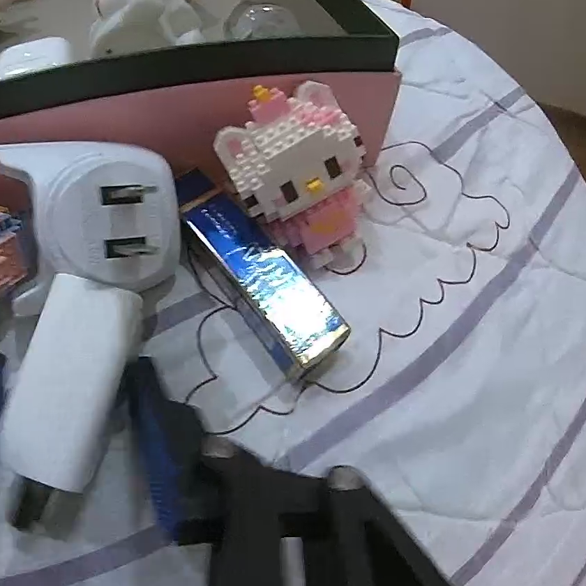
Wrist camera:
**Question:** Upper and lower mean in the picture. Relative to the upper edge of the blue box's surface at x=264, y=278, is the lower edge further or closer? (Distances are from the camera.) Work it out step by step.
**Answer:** Normal (right, down, forward): (0.18, -0.46, -0.87)
Result: closer

